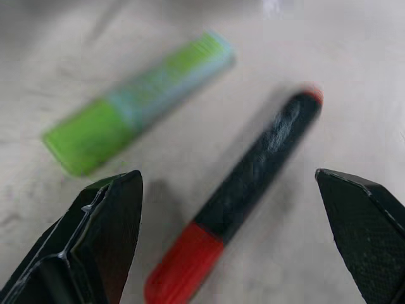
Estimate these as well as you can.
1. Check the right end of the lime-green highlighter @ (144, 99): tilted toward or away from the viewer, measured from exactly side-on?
away
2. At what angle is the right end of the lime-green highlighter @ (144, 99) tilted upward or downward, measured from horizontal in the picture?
37° up
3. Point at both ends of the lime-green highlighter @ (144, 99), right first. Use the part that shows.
(225, 37) and (60, 164)
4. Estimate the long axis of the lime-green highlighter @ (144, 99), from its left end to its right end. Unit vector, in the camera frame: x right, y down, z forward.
x=0.65, y=-0.65, z=0.39
